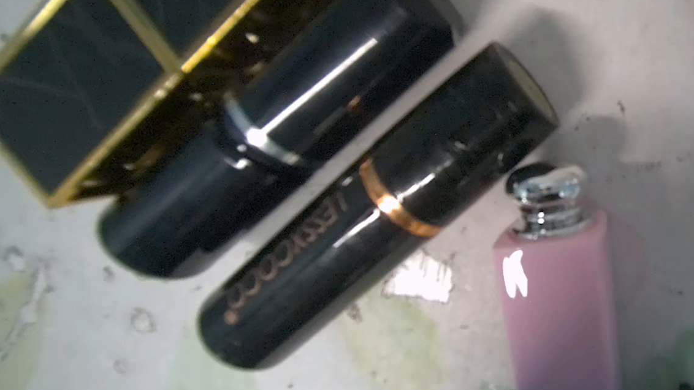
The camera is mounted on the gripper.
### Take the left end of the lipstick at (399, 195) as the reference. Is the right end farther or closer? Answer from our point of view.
closer

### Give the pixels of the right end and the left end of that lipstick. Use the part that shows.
(530, 75) and (219, 359)

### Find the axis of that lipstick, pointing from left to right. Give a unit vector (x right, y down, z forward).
[0.60, -0.60, -0.53]

